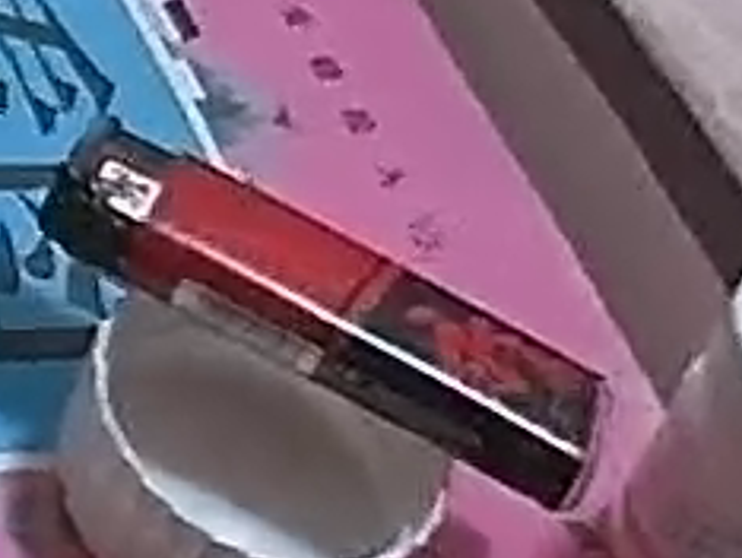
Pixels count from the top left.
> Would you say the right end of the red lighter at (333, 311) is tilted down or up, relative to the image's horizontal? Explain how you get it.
Ends: right (598, 463); left (62, 164)
Result: down
